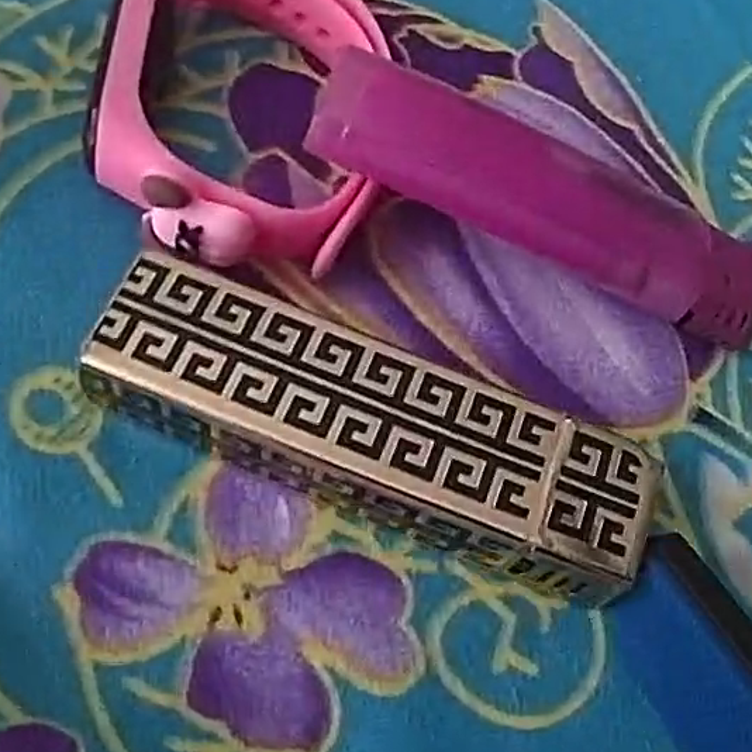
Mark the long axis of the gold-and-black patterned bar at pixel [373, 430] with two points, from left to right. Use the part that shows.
[101, 306] and [647, 548]
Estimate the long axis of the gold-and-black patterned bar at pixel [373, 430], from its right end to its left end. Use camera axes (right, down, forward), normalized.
(-0.91, -0.40, 0.03)
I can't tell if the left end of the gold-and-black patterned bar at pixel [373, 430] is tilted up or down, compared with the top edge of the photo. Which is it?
up
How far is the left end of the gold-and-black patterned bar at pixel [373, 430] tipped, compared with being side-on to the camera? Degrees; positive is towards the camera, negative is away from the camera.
-1
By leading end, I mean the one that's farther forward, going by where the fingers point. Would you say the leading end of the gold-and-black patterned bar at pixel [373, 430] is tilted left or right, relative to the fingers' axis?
left
